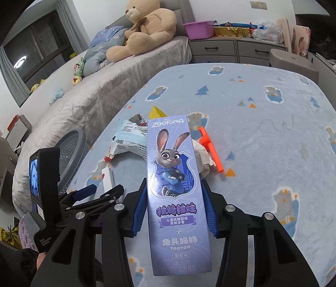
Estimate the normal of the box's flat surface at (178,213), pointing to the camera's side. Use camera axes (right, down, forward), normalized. (-0.10, -0.61, -0.79)
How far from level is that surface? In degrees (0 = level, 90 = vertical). 12 deg
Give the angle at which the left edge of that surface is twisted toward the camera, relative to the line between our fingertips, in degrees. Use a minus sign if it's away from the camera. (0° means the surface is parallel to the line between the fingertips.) -4
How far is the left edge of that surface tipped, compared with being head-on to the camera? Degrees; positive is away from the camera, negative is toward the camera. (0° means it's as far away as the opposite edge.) 2
